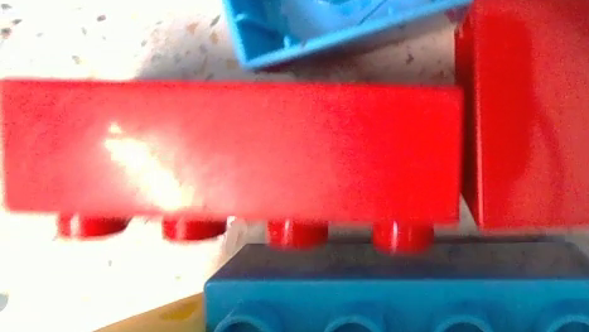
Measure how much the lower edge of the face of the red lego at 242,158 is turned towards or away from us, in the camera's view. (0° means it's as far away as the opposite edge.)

Away by 8°.

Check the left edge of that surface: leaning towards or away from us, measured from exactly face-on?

Away.

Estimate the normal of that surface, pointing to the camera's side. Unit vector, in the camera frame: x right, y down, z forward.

[-0.25, 0.14, -0.96]

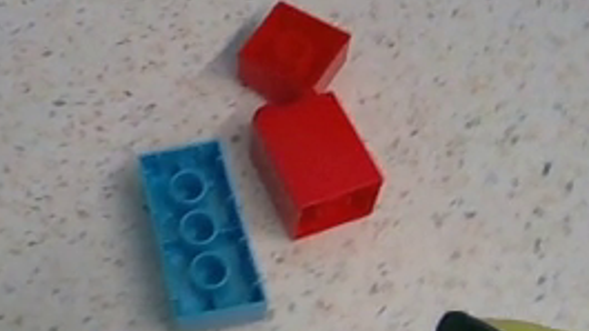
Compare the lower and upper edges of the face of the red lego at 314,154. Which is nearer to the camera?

Lower.

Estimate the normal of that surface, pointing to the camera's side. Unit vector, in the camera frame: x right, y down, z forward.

[0.08, -0.42, -0.91]

